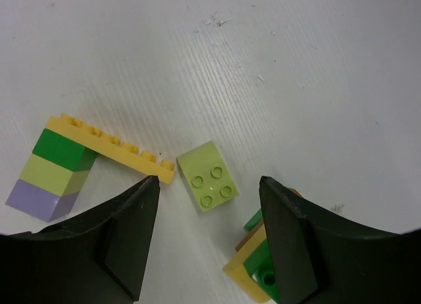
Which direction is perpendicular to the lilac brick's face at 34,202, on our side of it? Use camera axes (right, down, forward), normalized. [0.09, 0.00, -1.00]
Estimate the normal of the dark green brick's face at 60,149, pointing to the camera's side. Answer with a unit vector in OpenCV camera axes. [0.13, -0.04, -0.99]
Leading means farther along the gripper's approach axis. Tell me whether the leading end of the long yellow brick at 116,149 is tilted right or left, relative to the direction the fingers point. Left.
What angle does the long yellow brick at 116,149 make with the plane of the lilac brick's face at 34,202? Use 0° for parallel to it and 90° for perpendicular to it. 2 degrees.
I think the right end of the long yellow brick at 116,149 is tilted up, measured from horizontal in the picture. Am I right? No.
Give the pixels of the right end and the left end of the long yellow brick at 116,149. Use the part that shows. 173,177 and 50,117
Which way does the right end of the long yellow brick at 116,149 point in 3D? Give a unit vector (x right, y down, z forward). [0.90, 0.44, 0.05]
